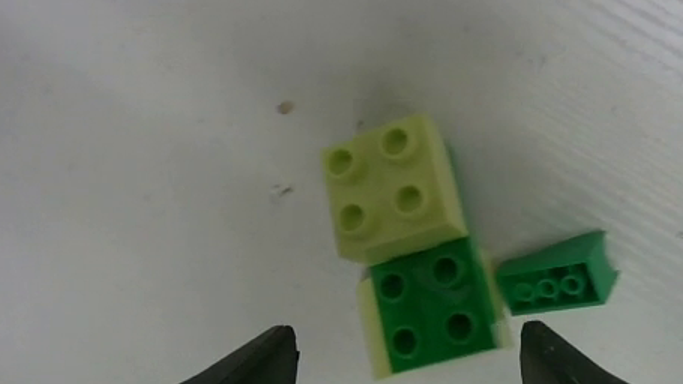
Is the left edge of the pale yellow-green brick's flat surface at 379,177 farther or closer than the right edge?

farther

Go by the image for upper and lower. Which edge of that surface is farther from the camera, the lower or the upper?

upper

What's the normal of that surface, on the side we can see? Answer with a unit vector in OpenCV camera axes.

x=-0.38, y=-0.15, z=-0.91

